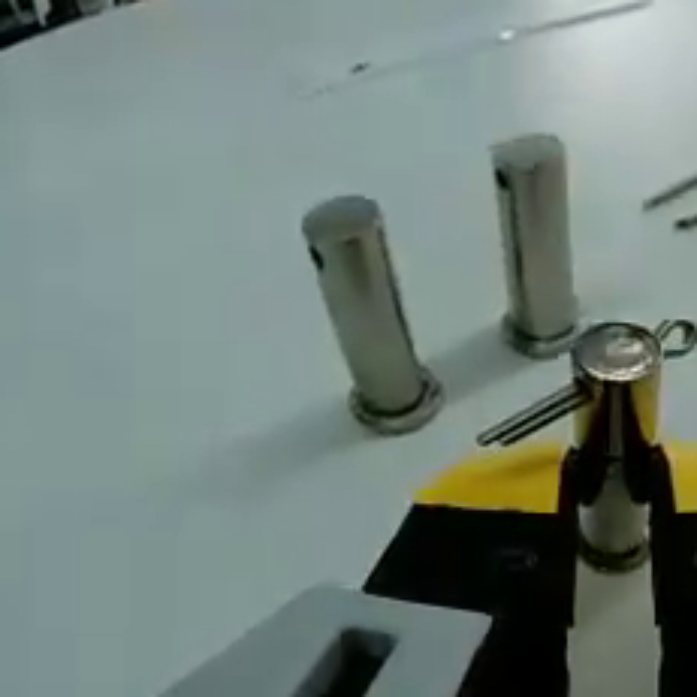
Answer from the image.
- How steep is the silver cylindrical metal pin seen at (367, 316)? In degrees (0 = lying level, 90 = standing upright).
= 90 degrees
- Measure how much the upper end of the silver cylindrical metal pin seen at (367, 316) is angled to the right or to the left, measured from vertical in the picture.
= To the left by 16 degrees
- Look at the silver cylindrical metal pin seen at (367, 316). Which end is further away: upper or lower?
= The lower end
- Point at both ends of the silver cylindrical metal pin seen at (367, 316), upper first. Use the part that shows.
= (335, 197) and (404, 432)
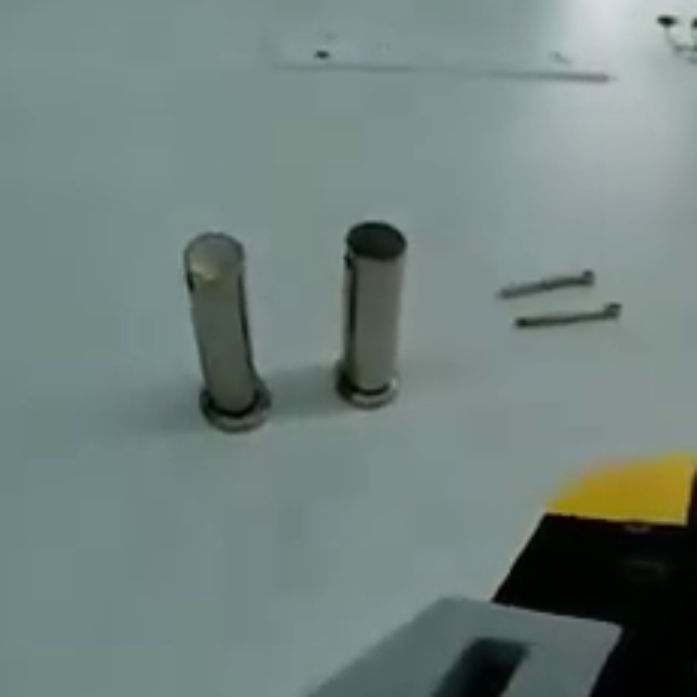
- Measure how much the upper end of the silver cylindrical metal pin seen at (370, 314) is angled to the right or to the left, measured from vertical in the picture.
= To the right by 3 degrees
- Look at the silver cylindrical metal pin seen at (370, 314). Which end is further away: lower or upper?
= The lower end
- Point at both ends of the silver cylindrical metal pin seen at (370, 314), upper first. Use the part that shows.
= (377, 222) and (369, 406)
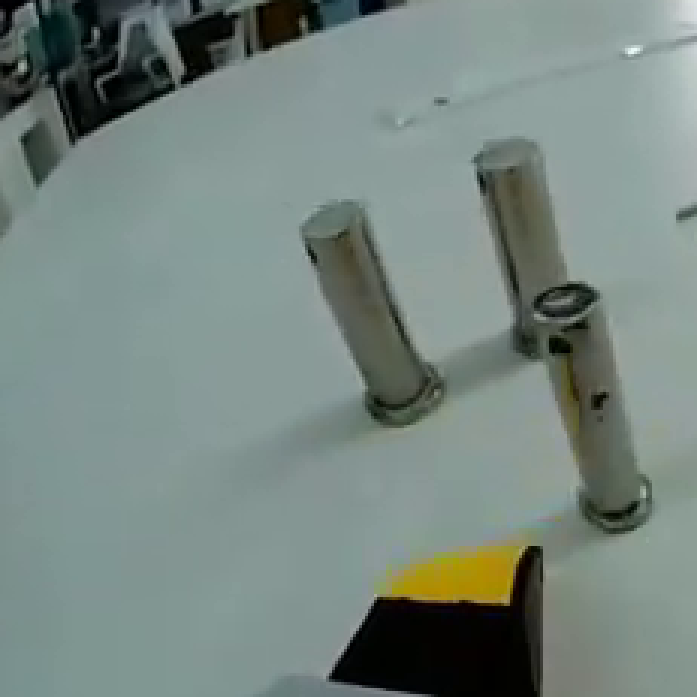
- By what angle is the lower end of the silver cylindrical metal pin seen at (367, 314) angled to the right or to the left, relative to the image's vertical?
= To the right by 23 degrees
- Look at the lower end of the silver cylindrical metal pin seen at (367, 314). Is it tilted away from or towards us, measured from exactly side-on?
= Away from us
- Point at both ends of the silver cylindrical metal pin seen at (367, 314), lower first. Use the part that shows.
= (416, 420) and (325, 205)
